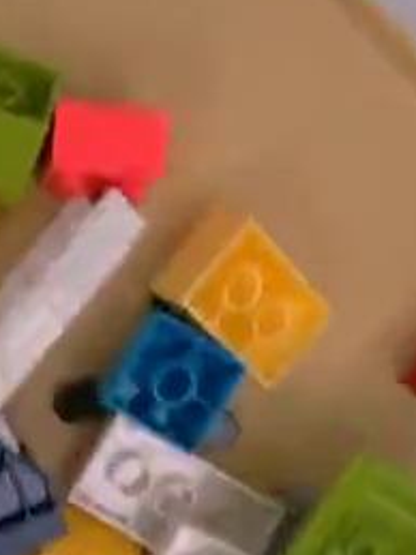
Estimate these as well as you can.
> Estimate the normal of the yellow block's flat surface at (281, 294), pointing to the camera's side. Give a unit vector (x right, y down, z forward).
(0.49, 0.21, -0.85)
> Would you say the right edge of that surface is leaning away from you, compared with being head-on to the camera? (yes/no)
Yes.
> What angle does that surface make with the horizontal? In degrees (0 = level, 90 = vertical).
17°.
